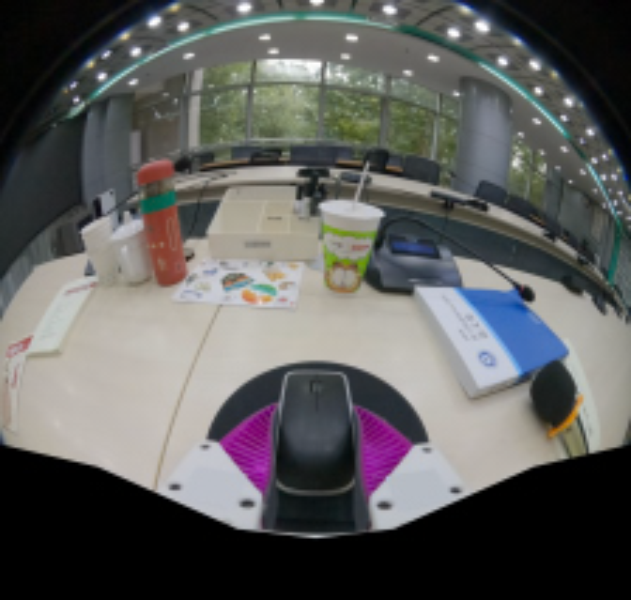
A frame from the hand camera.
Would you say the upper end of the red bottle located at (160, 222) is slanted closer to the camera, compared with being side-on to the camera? Yes.
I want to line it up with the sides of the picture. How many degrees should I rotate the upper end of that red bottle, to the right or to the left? Turn it right by 9°.
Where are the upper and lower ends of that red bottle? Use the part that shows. (155, 162) and (173, 282)
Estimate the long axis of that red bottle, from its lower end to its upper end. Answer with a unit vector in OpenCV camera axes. [0.05, -0.83, -0.55]
